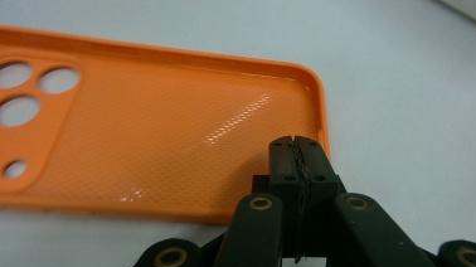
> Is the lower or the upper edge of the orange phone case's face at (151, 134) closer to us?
the lower edge
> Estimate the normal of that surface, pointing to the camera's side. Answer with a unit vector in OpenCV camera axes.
x=0.05, y=-0.50, z=-0.86
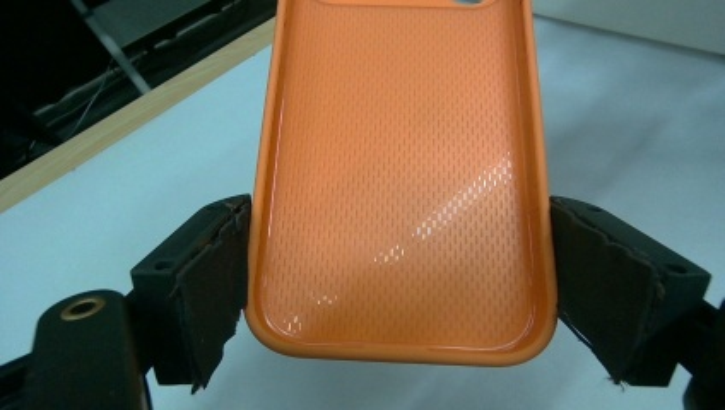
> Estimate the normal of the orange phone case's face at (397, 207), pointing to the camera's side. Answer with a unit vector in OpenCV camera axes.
x=-0.04, y=-0.27, z=-0.96
